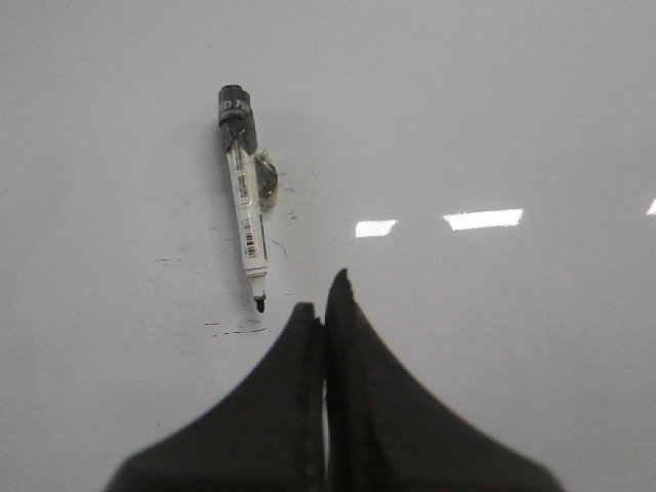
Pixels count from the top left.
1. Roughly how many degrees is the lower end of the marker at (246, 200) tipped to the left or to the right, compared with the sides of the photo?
right by 8°
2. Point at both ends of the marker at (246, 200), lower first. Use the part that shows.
(261, 312) and (230, 85)
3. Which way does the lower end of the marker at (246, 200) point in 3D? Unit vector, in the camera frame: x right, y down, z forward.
(0.13, 0.99, 0.08)
